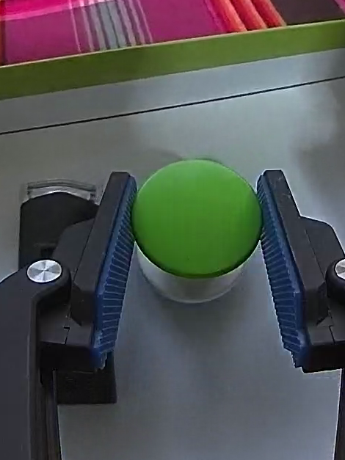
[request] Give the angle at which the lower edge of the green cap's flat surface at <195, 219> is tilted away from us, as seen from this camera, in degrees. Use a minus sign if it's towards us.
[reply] -17
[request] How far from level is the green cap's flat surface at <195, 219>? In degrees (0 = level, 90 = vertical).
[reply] 7°
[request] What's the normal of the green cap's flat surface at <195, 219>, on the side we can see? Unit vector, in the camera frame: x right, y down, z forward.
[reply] x=-0.03, y=-0.27, z=-0.96
